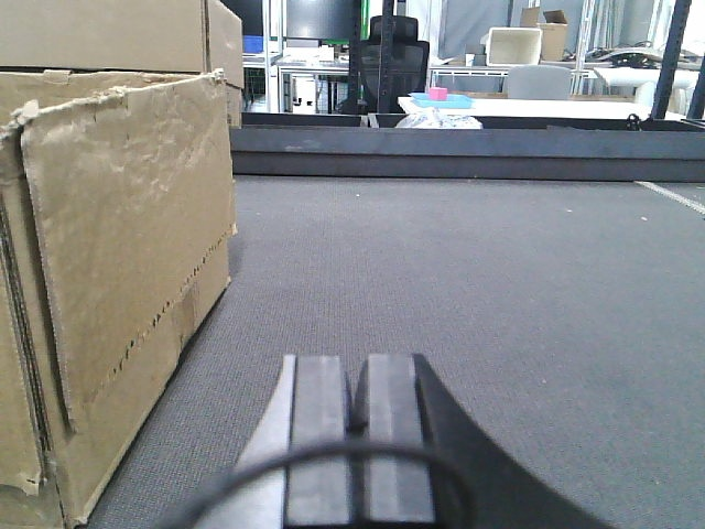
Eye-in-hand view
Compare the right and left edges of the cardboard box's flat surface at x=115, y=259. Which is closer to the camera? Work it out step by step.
Normal (right, down, forward): x=1.00, y=0.07, z=-0.02
Result: The left edge
